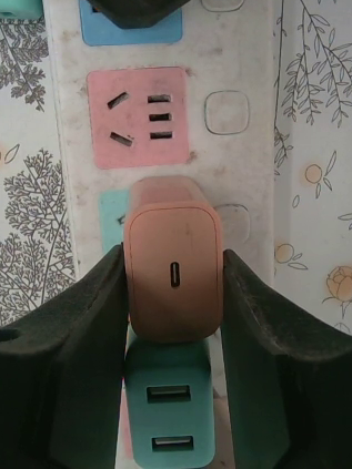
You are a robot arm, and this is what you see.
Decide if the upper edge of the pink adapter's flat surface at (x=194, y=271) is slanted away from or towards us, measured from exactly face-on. towards us
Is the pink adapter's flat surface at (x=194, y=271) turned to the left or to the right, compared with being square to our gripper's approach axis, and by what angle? 2° to the right
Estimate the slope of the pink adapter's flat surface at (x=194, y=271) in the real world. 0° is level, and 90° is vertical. 7°
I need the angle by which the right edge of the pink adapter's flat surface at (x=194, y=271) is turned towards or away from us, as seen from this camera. 3° away from us
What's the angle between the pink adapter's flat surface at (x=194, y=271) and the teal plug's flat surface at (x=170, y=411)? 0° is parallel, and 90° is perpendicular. 3°
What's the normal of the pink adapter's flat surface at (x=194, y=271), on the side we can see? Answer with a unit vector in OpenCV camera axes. [0.01, 0.25, -0.97]
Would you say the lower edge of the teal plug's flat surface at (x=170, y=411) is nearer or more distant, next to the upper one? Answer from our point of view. more distant
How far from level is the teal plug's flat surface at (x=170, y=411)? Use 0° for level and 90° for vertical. 5°
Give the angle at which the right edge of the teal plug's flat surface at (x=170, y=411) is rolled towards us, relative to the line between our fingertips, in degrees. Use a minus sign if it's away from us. -2
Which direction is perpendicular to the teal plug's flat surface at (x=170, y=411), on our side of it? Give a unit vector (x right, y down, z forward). [0.03, 0.29, -0.96]
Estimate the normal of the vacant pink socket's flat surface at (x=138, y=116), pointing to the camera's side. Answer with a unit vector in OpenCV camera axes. [0.11, 0.31, -0.95]
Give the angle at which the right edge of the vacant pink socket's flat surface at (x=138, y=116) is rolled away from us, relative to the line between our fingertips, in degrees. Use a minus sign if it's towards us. 7
